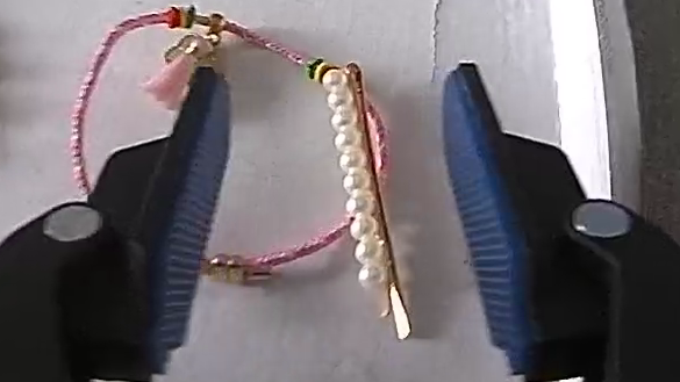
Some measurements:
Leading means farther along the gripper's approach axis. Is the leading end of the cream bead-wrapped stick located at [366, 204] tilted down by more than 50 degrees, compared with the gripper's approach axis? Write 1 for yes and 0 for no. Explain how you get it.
Ends: upper [338, 66]; lower [394, 341]
Axis, lower to upper (right, down, forward): (-0.17, -0.92, 0.35)
Fingers: (-0.02, -0.60, 0.80)
Result: 0
